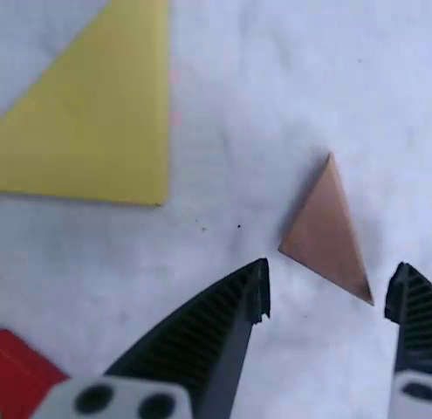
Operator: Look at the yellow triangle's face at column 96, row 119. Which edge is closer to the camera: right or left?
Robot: right
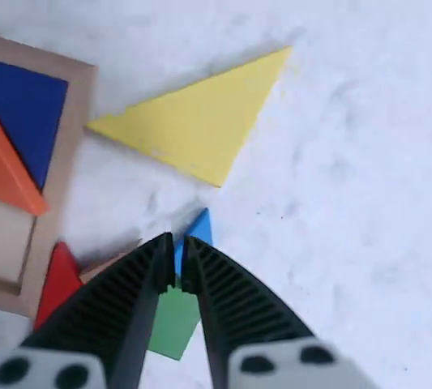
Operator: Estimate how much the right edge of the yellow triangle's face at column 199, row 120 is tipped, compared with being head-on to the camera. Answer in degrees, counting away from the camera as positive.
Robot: 4
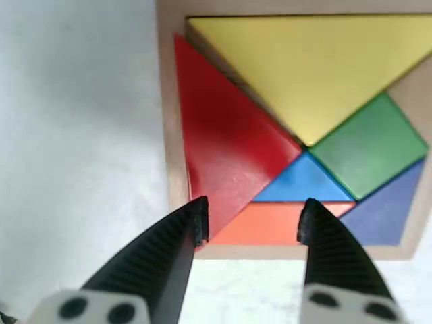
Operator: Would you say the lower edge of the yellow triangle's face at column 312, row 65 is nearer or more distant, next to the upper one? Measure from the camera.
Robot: more distant
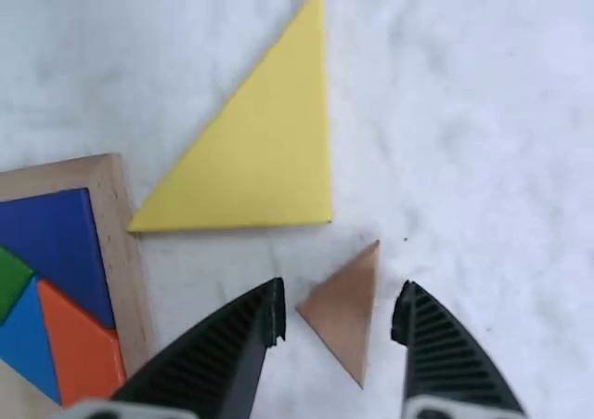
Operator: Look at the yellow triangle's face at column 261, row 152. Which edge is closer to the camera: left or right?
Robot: right
